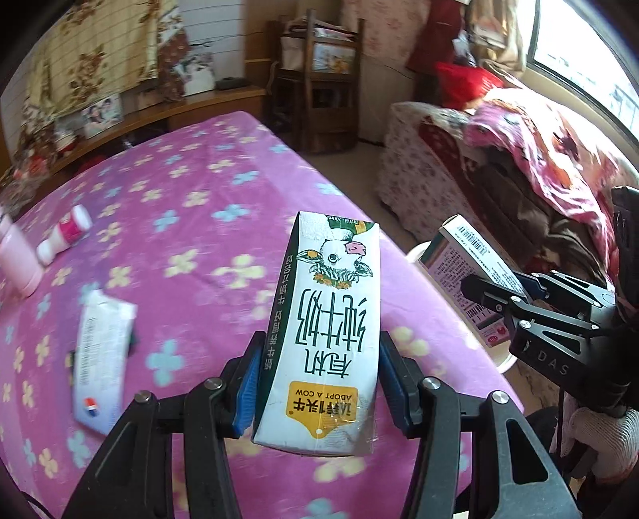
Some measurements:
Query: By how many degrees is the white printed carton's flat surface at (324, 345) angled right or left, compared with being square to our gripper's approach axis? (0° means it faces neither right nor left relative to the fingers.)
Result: right by 6°
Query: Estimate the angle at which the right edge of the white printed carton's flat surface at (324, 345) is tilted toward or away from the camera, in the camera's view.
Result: away by 6°
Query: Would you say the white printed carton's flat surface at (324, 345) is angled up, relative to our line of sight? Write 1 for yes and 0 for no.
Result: 1
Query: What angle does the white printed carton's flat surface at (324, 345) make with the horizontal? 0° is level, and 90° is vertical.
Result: 8°
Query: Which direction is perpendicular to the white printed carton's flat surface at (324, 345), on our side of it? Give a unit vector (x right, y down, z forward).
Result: [0.09, -0.54, -0.84]
